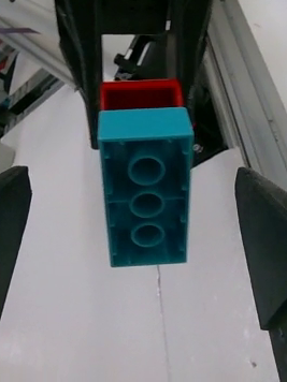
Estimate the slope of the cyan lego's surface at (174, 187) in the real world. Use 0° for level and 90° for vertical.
73 degrees
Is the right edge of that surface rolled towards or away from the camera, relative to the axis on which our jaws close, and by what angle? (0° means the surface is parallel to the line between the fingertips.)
1 degree away
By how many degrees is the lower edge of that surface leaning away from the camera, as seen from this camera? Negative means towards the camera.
36
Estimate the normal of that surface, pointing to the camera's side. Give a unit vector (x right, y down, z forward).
[-0.01, 0.59, -0.80]
